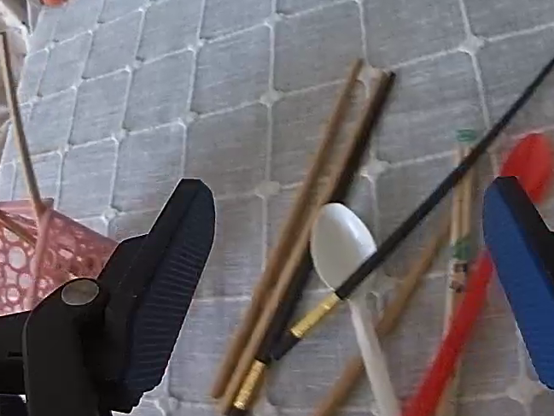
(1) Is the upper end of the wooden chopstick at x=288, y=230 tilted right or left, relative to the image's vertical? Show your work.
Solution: Ends: upper x=361, y=59; lower x=215, y=399
Result: right
